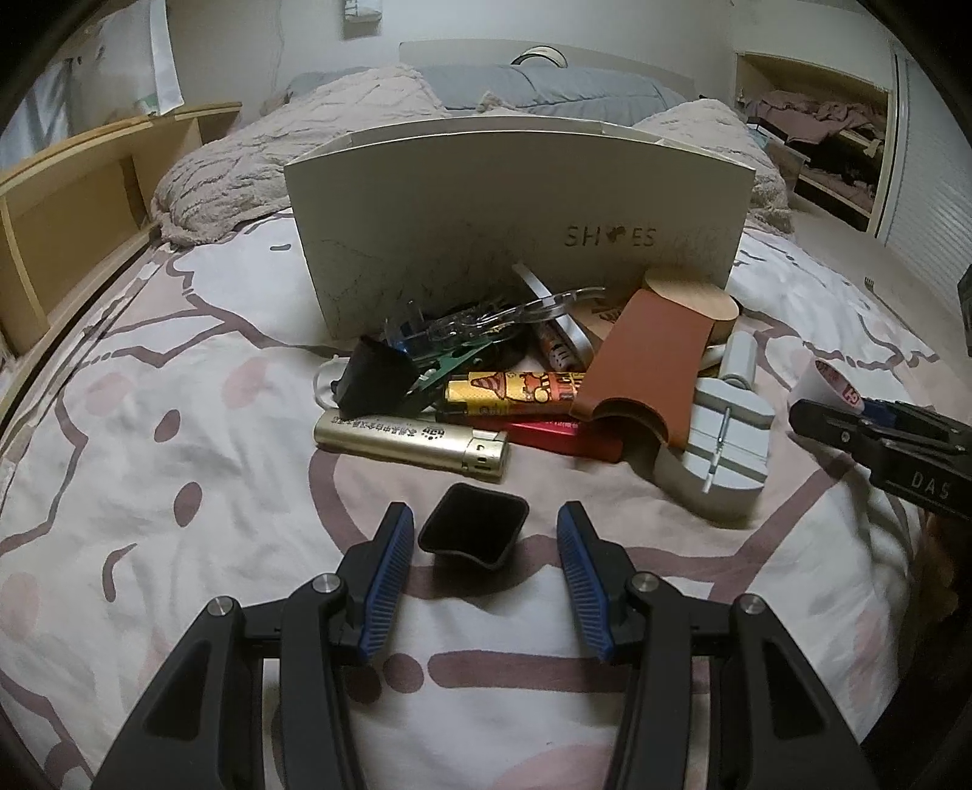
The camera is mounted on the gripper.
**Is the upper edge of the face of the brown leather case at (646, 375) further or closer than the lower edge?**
further

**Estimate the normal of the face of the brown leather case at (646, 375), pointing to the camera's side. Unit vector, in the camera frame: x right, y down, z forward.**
x=0.00, y=-0.69, z=-0.72

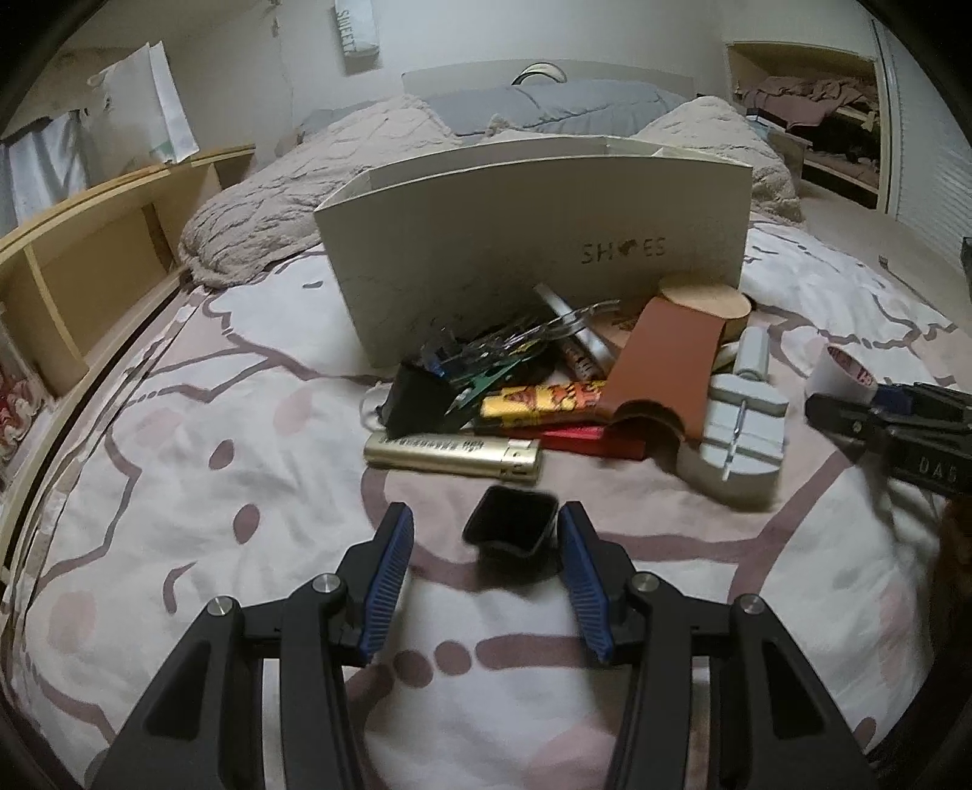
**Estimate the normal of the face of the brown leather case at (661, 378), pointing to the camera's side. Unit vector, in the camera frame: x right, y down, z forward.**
x=-0.14, y=-0.73, z=-0.67

